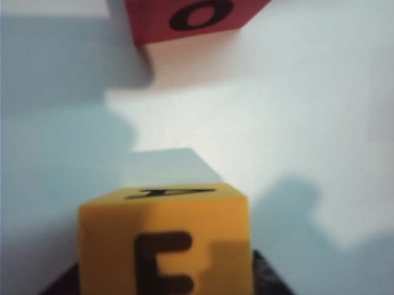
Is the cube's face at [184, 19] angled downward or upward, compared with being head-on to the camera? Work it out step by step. Normal (right, down, forward): [0.20, 0.97, 0.15]
Result: Downward.
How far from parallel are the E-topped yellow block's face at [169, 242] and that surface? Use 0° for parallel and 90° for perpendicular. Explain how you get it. Normal (right, down, forward): [0.02, 0.00, -1.00]
Other normal: [0.20, 0.97, 0.15]
Result: 82 degrees.
